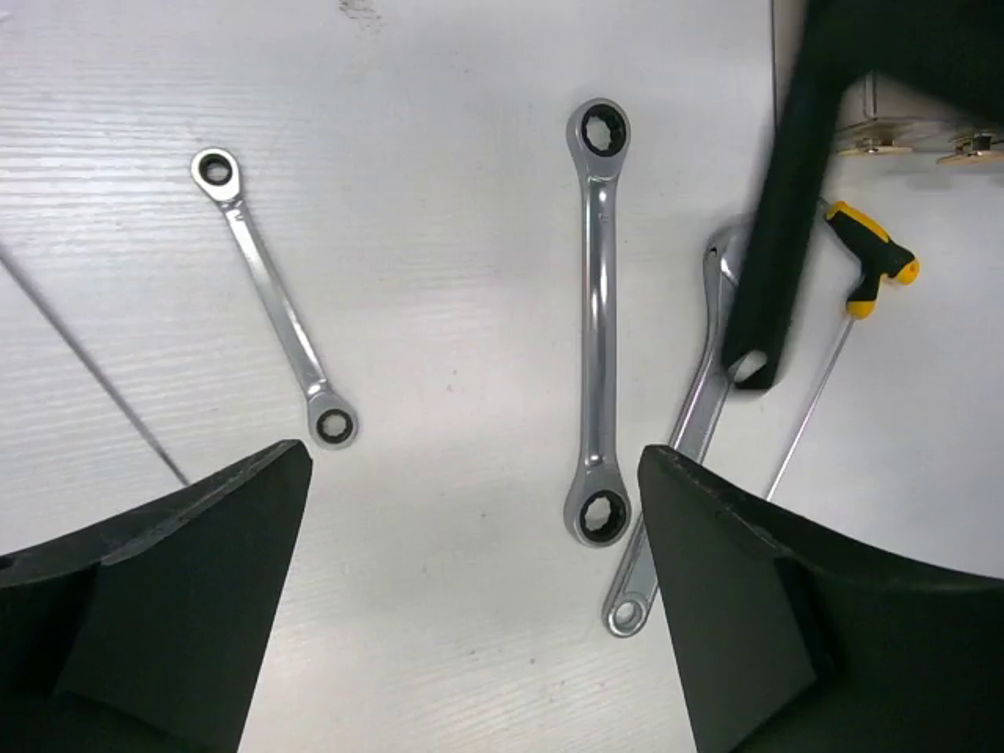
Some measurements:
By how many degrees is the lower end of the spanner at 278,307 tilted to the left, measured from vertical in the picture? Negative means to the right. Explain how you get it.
Ends: lower 343,447; upper 206,149
Result: -25

